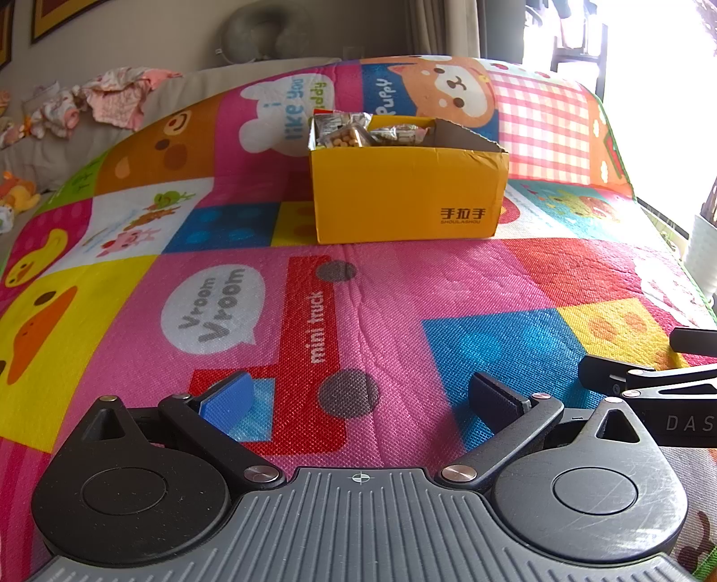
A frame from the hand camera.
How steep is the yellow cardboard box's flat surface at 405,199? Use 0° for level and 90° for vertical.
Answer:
89 degrees
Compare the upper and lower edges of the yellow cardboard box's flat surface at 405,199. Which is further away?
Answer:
lower
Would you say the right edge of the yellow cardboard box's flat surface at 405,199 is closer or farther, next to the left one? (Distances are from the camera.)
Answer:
farther
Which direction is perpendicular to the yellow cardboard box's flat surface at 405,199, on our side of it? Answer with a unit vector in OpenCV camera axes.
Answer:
x=0.10, y=0.62, z=-0.78
